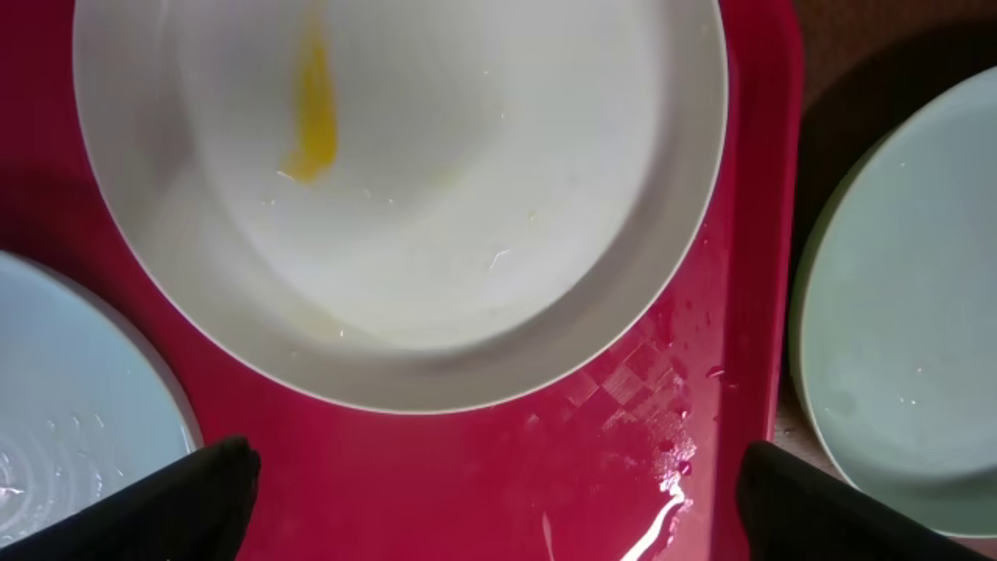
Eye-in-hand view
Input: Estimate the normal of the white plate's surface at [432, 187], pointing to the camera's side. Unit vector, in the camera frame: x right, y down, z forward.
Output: (0.09, 0.22, -0.97)
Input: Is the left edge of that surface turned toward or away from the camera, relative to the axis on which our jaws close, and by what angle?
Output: 5 deg toward the camera
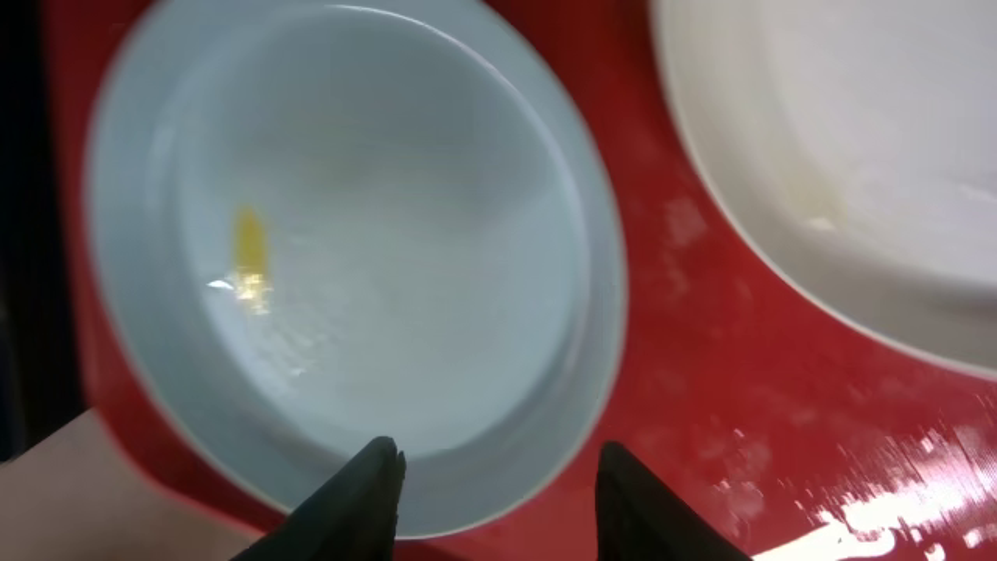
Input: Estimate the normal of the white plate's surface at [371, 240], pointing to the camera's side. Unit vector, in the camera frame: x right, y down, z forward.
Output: (-0.26, 0.25, -0.93)
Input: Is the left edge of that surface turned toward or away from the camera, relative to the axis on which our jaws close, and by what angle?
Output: 15 deg away from the camera
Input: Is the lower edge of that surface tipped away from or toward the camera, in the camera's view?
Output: away from the camera
